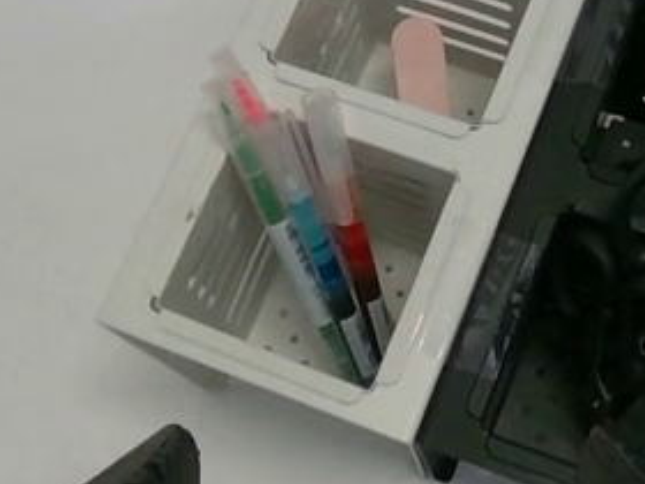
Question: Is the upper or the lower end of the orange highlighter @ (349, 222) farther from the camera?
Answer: Lower

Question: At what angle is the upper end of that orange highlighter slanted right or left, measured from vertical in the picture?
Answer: Left by 16 degrees

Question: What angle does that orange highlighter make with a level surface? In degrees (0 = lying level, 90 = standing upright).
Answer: 59 degrees

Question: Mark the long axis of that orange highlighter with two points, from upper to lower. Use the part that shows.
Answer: (312, 90) and (385, 350)

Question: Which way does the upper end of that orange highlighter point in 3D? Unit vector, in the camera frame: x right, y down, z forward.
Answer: [-0.23, -0.75, -0.62]

